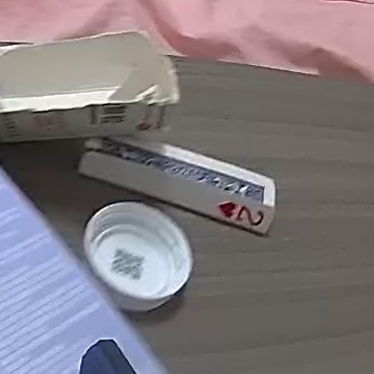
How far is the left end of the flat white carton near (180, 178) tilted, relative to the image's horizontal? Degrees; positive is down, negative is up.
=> -18
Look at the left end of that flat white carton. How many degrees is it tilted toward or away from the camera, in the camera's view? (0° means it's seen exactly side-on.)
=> toward by 17°
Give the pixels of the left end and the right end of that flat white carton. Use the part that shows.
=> (82, 147) and (275, 211)
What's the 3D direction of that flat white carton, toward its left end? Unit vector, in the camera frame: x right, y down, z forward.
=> (-0.91, -0.29, -0.29)
